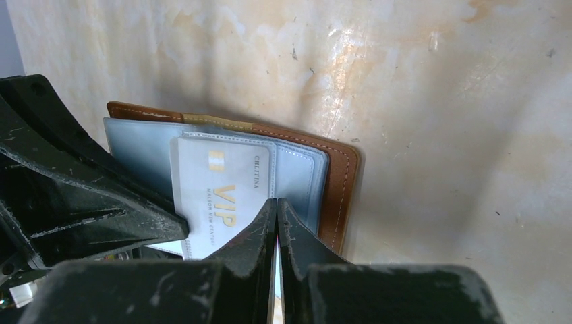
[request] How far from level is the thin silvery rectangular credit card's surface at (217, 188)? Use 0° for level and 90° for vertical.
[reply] 26°
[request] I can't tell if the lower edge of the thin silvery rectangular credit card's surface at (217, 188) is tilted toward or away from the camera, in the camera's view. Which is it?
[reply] away
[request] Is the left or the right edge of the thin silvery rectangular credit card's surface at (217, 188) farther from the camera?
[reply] left
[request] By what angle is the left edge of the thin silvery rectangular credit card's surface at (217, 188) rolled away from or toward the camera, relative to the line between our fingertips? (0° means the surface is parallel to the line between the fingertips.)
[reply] away by 14°
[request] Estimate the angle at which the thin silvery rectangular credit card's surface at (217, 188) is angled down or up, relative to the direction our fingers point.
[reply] up by 30°
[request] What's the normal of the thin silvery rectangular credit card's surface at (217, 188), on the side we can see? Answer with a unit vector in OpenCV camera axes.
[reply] [-0.23, 0.33, -0.92]
